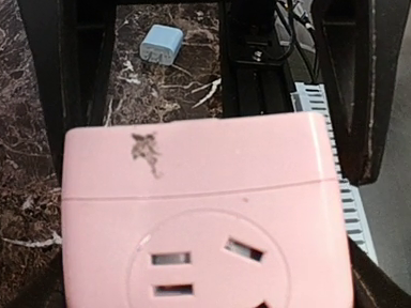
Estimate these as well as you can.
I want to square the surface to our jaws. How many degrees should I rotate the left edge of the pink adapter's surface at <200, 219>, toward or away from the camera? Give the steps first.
Normal (right, down, forward): [0.01, -0.23, -0.97]
Line between the fingertips: [1.00, -0.01, -0.02]
Result: turn it 2 degrees away from the camera

